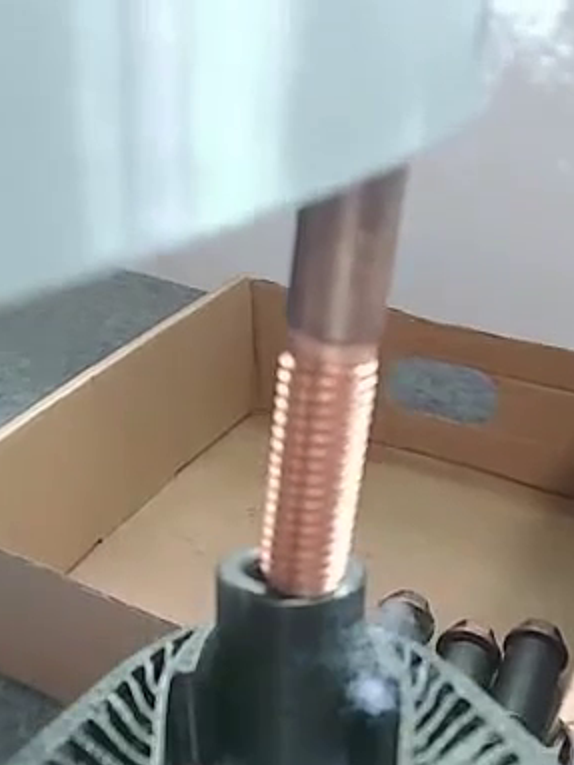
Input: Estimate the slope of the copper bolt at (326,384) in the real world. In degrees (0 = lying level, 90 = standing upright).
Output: 84 degrees
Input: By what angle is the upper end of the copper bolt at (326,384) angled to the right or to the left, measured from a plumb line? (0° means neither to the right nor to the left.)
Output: 5 degrees to the right
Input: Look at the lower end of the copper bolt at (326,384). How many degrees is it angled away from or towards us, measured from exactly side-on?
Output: 26 degrees away from us
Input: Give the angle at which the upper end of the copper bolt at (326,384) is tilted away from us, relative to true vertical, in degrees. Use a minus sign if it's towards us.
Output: 3
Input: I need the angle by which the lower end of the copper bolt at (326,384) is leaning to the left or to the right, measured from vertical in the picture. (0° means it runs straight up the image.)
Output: 7 degrees to the left
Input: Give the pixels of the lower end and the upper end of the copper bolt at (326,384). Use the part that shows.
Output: (302,596) and (352,162)
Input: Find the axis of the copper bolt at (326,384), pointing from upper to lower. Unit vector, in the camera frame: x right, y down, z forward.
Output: x=-0.09, y=0.90, z=0.42
